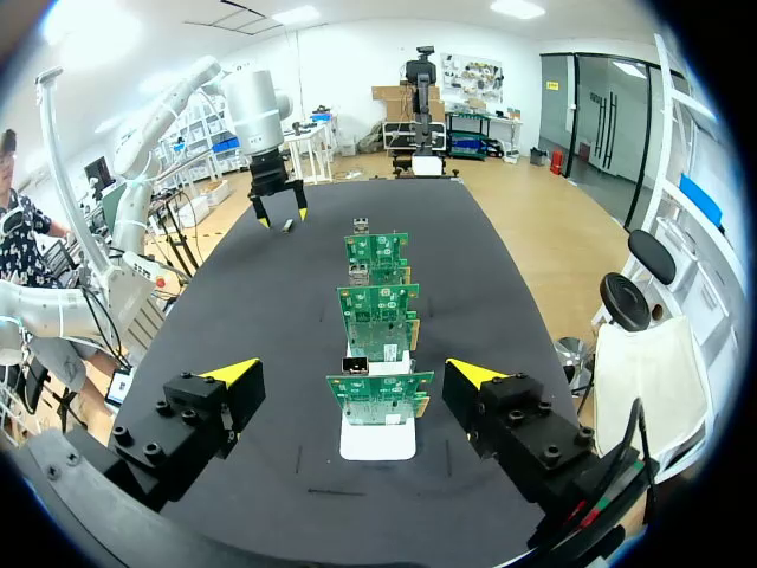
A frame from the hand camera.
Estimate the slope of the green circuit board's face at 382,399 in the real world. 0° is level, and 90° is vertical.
89 degrees.
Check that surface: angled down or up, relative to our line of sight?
Down.
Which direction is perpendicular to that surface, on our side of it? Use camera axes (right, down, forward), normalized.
(0.02, 0.68, -0.73)
